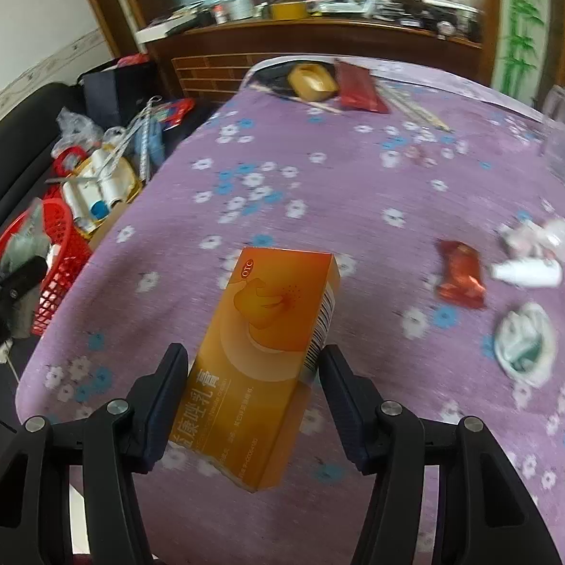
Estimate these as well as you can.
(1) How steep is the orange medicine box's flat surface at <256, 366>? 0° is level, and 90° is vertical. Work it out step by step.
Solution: Normal (right, down, forward): x=-0.23, y=-0.49, z=-0.84
Up: x=-0.09, y=-0.49, z=-0.87
Result: 8°.
